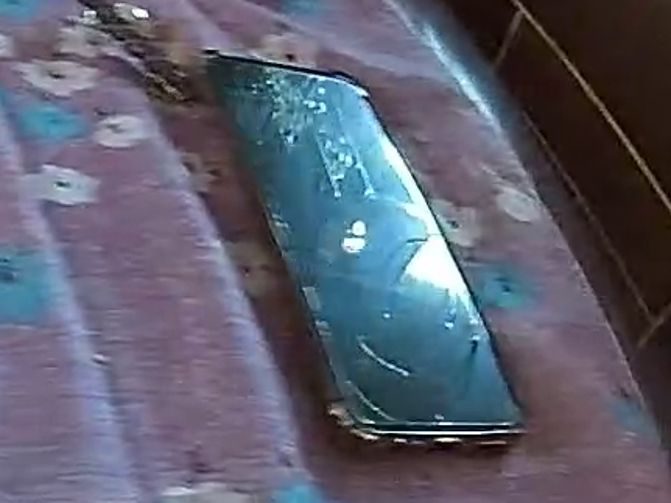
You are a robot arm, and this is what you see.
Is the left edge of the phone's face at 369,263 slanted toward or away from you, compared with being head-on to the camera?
toward
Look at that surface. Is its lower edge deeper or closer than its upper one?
closer
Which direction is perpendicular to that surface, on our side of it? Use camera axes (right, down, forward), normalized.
(0.41, -0.66, -0.63)
